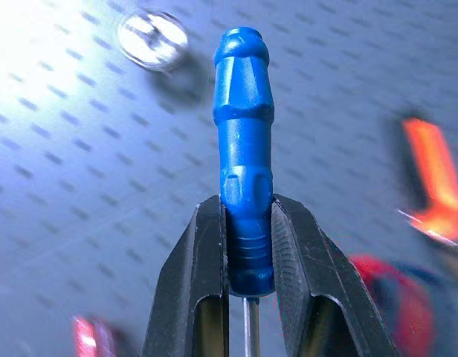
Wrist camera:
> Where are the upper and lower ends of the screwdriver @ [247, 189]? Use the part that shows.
[239, 27] and [254, 356]
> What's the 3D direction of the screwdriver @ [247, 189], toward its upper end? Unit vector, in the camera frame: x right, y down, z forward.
(-0.03, -0.99, 0.15)
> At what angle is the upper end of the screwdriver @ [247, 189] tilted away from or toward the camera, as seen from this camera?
away by 8 degrees
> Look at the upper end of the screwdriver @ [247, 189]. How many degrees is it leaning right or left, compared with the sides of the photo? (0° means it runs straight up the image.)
left by 3 degrees
